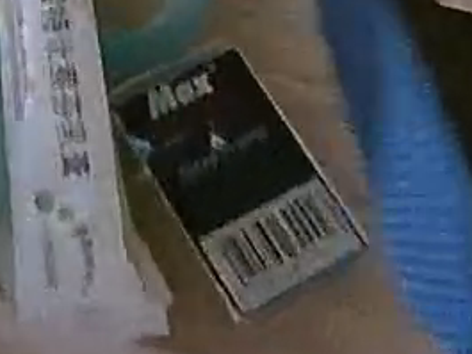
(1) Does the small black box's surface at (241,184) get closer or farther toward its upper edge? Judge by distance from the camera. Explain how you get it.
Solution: Normal (right, down, forward): (0.17, -0.26, -0.95)
Result: farther
